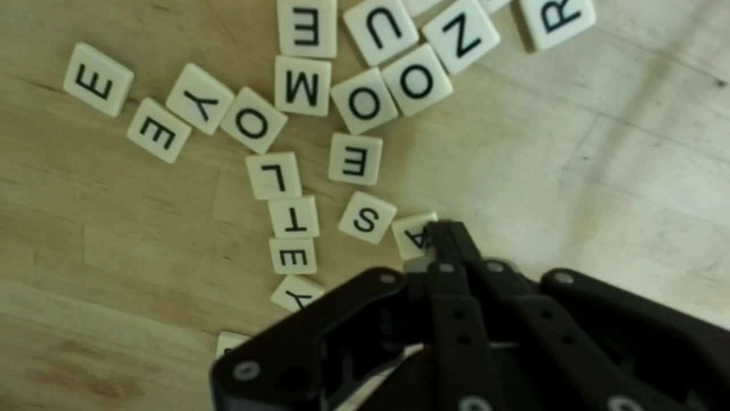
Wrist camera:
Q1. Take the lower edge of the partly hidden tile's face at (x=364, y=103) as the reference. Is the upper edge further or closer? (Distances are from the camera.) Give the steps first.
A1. Normal (right, down, forward): x=-0.05, y=0.48, z=-0.88
Result: Closer

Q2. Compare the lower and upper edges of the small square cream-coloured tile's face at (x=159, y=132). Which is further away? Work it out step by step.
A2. Normal (right, down, forward): x=-0.04, y=0.49, z=-0.87
Result: Lower

